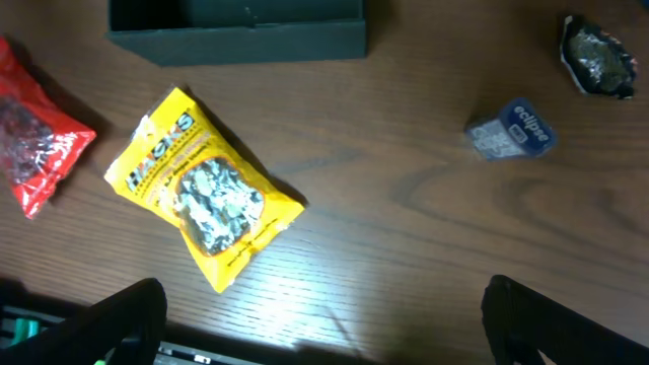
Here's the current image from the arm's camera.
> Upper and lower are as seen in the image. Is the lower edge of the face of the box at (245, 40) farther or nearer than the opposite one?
Farther.
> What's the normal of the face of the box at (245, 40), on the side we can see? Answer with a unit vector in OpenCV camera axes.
[0.00, 1.00, 0.05]
